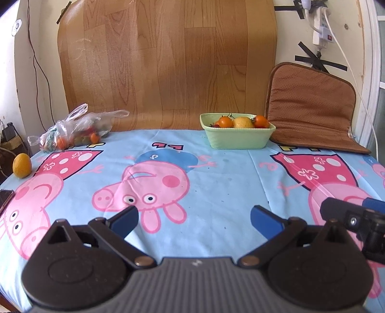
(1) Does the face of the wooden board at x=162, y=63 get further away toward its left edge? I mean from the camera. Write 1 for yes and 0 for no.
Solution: 1
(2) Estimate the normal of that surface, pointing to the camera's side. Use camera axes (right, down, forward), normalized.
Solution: (-0.13, 0.53, -0.84)
